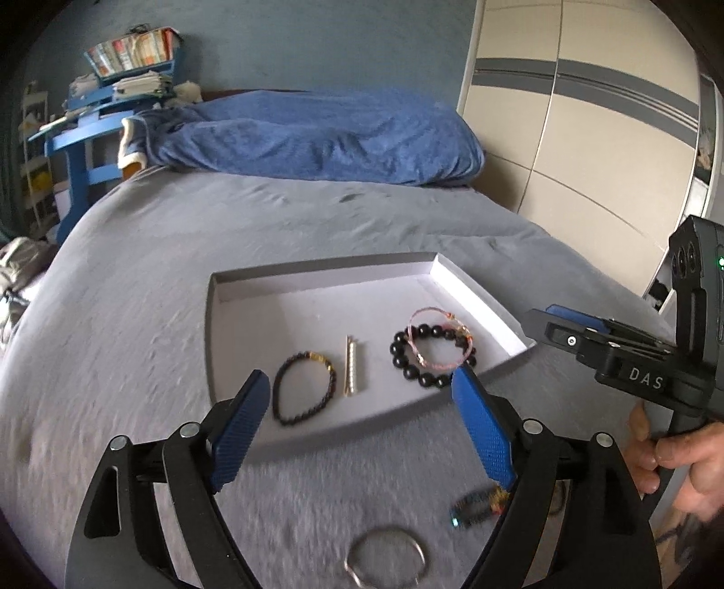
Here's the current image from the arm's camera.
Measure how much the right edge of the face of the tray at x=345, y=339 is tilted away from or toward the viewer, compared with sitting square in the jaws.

away by 8°

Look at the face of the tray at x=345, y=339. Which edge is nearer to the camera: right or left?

left

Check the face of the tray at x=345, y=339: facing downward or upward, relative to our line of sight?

up

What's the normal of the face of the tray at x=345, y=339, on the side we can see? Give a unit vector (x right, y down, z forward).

x=0.15, y=-0.80, z=-0.58

